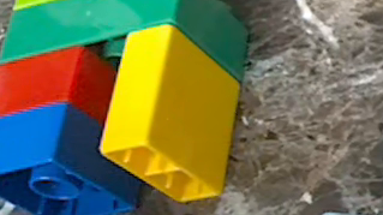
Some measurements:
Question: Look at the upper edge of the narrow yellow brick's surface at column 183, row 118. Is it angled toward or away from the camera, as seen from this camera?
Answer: away

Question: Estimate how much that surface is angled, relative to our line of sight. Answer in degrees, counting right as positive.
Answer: 50

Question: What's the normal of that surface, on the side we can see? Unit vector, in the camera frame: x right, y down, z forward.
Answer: x=0.76, y=-0.17, z=-0.63

